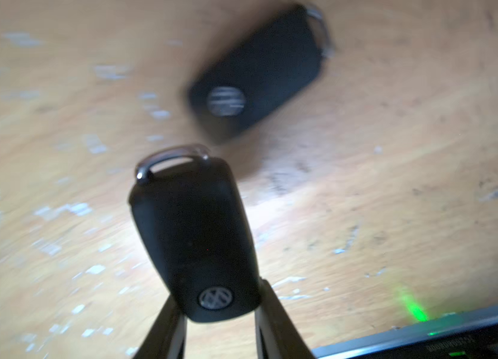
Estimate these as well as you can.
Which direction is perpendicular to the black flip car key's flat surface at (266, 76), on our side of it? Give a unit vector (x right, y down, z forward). x=0.11, y=0.38, z=-0.92
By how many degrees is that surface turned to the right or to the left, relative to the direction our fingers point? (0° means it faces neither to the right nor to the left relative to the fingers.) 2° left
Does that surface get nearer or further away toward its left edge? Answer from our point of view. nearer
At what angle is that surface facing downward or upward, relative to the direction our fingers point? 4° up
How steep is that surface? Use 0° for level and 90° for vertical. 1°
